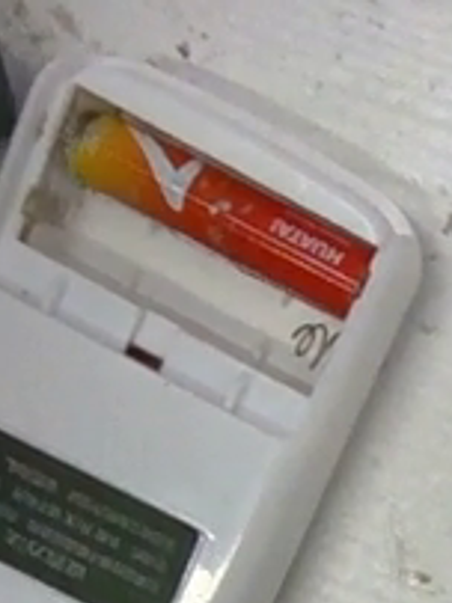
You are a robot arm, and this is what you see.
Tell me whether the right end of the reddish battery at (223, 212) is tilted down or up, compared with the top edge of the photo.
Down
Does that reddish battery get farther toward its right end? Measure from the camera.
Nope
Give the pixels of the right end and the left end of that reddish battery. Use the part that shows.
(362, 286) and (71, 132)
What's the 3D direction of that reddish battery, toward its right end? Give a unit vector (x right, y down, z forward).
(0.82, 0.41, -0.40)
